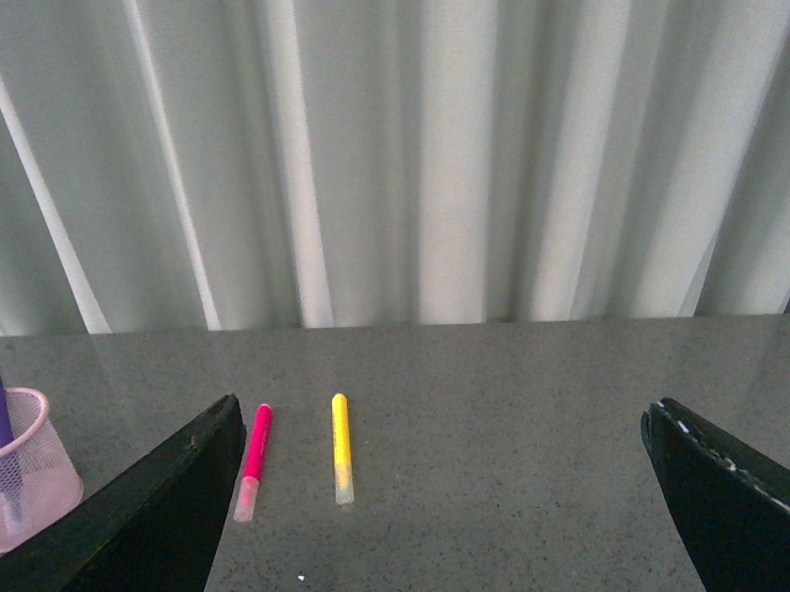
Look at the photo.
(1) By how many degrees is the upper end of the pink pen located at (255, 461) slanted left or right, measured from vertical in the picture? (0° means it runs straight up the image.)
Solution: right by 13°
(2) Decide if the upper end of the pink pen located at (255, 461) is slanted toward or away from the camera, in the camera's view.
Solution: away from the camera
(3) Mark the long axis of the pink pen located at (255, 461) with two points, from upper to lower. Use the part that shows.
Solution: (267, 405) and (241, 521)
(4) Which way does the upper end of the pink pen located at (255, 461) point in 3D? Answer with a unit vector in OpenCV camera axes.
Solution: x=-0.07, y=-0.50, z=0.86
